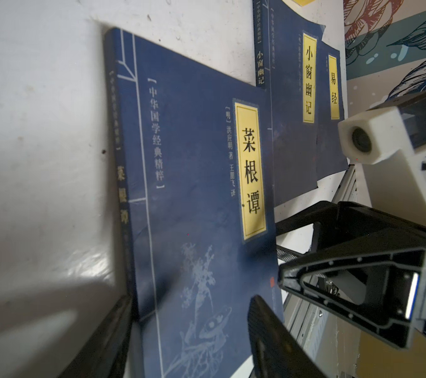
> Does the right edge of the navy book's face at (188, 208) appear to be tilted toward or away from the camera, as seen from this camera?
Away from the camera.
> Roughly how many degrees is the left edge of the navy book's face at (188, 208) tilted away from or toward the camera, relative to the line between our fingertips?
42 degrees toward the camera.
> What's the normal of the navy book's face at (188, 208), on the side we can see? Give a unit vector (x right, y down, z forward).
x=0.76, y=0.01, z=-0.66
